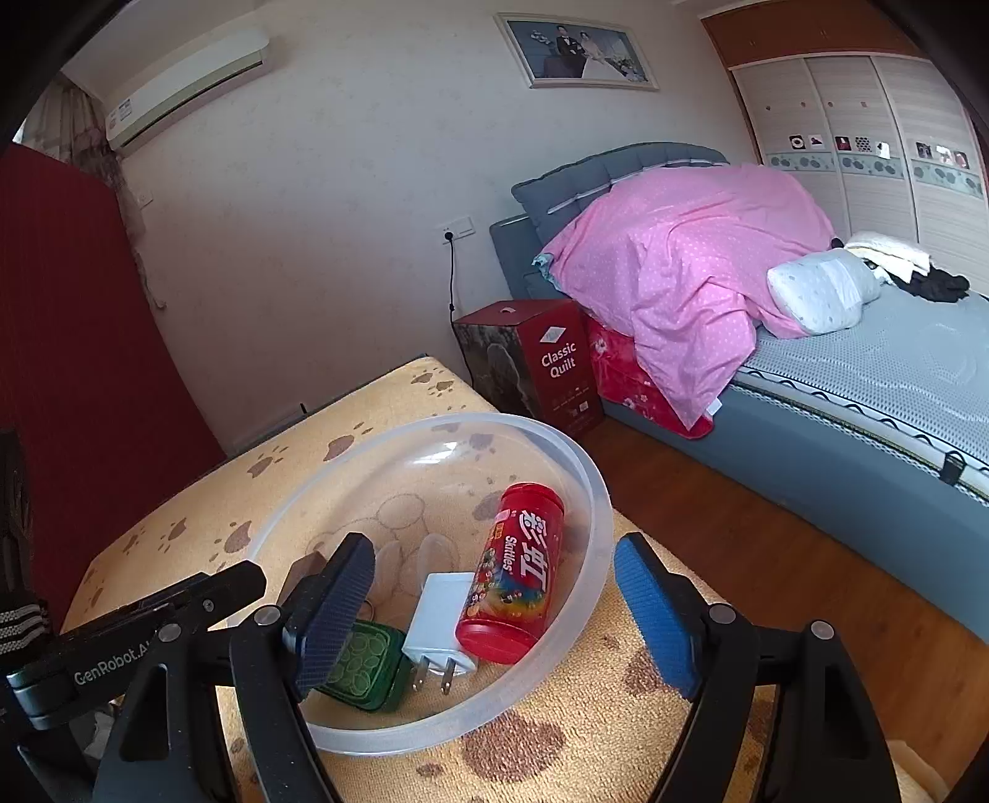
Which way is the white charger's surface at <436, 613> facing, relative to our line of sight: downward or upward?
Up.
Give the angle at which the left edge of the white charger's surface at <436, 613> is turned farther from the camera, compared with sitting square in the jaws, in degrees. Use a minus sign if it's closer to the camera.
17
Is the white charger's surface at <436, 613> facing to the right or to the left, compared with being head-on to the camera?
Left.
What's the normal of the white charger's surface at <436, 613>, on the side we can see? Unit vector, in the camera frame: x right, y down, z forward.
x=-0.30, y=-0.86, z=-0.42
